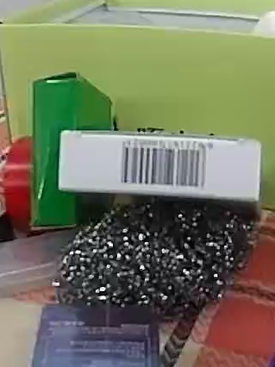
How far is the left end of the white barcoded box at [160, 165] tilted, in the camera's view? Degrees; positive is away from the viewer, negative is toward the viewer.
10
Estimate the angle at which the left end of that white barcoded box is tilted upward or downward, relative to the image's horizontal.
3° upward
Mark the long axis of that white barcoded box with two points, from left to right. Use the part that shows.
[59, 162] and [260, 172]
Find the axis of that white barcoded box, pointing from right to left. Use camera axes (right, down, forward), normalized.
[-0.98, -0.04, 0.21]
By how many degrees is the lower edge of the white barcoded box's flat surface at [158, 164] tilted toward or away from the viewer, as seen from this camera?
8° toward the viewer
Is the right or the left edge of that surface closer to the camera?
the right edge
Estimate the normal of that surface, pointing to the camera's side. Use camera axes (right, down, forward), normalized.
[-0.21, -0.10, -0.97]
